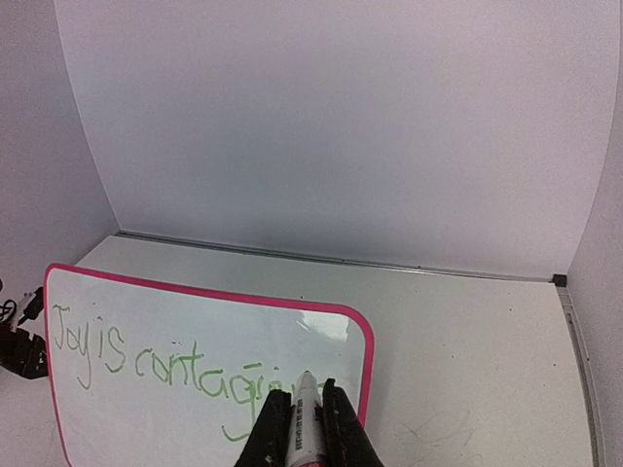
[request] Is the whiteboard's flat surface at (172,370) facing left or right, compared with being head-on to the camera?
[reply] left
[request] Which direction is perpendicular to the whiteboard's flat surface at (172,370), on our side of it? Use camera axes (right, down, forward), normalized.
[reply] [-0.23, -0.06, -0.97]
